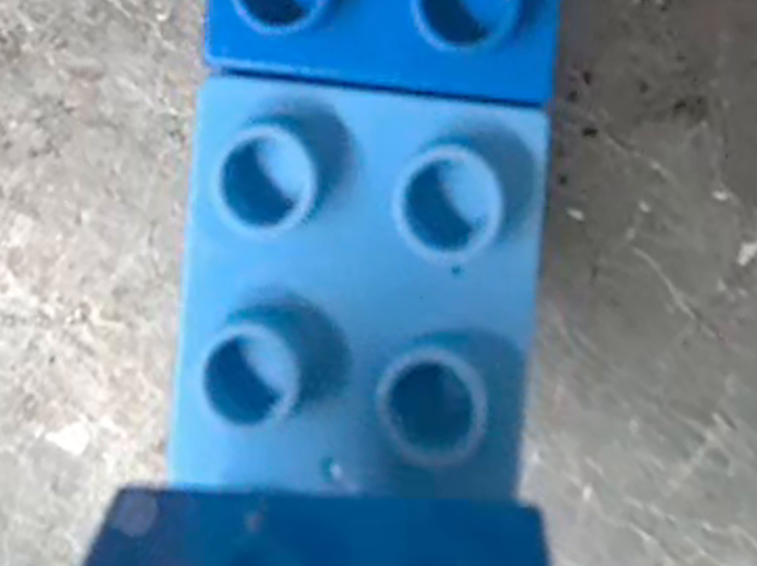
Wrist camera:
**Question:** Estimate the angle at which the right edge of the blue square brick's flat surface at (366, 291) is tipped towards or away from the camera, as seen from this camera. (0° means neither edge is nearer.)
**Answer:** 5° towards the camera

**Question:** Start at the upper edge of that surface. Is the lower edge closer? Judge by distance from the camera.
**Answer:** no

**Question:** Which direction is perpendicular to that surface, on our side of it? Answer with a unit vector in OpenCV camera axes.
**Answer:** [-0.07, 0.19, -0.98]

